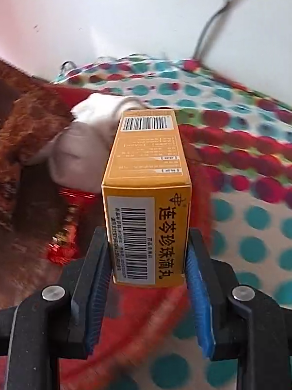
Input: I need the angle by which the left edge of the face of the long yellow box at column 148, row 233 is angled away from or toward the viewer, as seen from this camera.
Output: Away by 2°.
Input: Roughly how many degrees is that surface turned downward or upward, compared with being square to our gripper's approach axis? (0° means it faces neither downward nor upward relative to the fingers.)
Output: Down by 13°.
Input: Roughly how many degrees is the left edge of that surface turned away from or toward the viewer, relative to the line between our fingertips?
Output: Away by 2°.
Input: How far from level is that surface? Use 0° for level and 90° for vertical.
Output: 74°.
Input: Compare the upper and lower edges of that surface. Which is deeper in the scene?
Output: Lower.
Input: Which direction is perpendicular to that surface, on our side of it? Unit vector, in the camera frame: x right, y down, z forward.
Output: x=-0.03, y=0.56, z=-0.83
